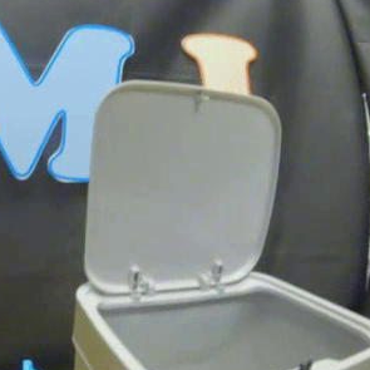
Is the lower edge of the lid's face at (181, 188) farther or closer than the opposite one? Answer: farther
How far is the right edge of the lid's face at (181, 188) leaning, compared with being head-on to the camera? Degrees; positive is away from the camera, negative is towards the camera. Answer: 30
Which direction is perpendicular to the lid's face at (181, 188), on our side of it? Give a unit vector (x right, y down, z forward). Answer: [0.50, 0.18, -0.85]
